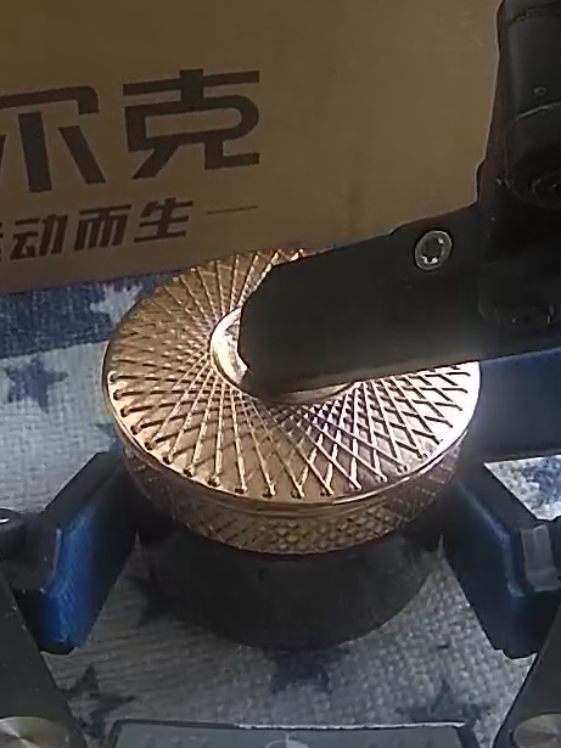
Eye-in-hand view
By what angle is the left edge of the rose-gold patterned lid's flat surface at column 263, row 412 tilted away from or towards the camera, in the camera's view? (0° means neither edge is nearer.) Away by 3 deg
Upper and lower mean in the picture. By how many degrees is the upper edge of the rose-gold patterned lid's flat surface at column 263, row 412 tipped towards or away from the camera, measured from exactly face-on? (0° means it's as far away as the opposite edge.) Away by 42 deg
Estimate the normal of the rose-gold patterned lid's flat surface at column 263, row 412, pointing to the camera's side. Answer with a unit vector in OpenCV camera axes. [-0.03, -0.70, -0.71]
